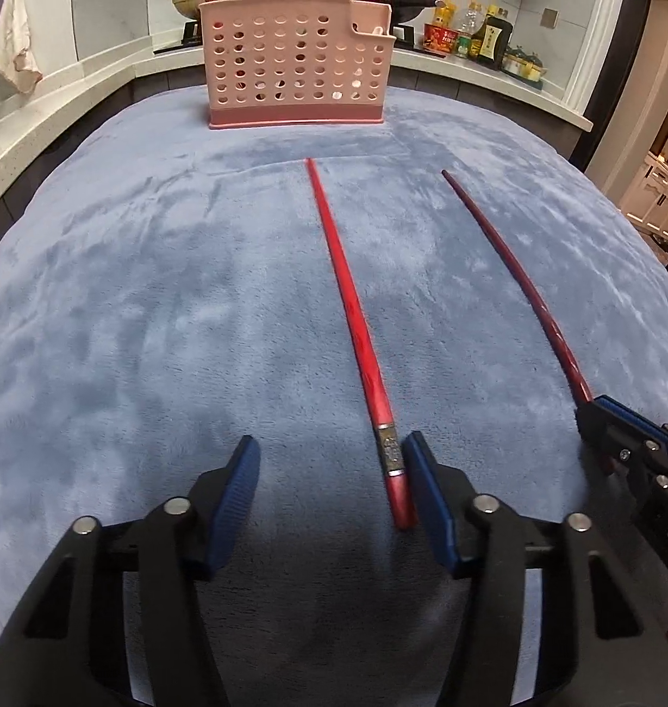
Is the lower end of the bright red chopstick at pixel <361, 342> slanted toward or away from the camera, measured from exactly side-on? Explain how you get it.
Ends: lower <407, 529>; upper <308, 158>
Axis, upper to lower (right, down, forward): [0.18, 0.85, -0.49]
Result: Toward the camera.
